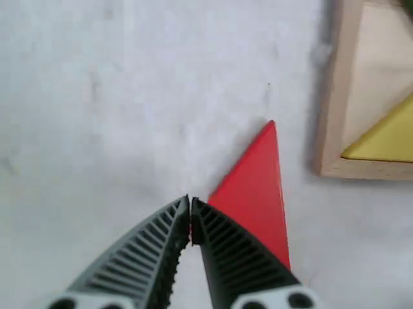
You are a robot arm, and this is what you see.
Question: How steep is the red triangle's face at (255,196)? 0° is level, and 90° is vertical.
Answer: 1°

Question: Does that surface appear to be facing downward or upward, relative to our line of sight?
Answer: Downward

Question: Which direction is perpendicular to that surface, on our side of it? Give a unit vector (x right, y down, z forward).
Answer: [0.02, 0.12, -0.99]

